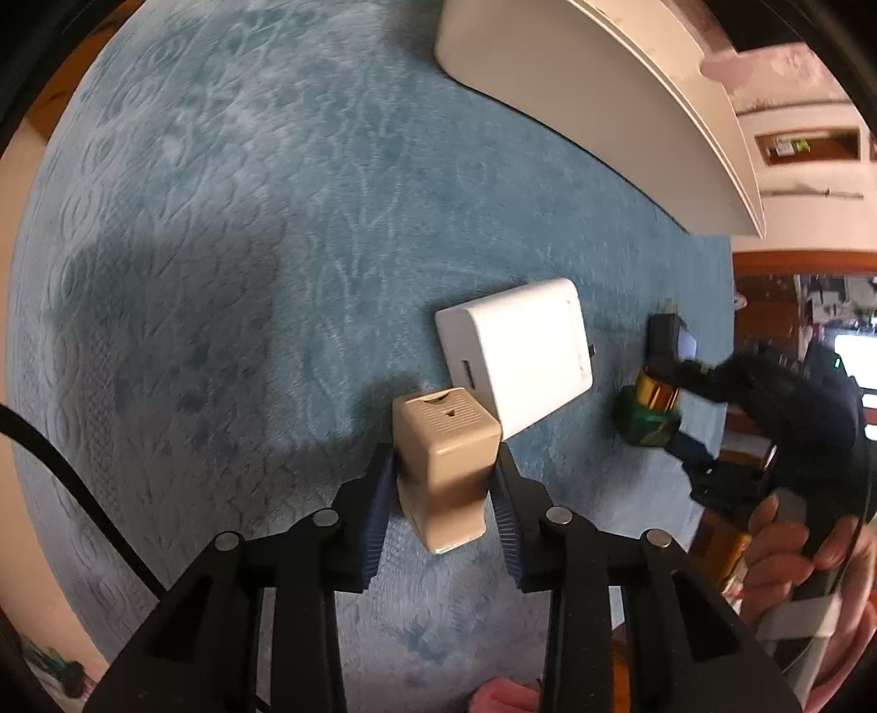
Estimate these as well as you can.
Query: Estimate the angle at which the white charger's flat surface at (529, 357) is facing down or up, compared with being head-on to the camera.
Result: Down by 4°.
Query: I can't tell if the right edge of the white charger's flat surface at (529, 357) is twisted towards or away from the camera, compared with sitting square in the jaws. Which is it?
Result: Away.
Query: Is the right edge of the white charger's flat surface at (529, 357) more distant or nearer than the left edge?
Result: More distant.
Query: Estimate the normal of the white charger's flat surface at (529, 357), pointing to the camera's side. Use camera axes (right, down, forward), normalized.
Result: [0.45, 0.04, -0.89]
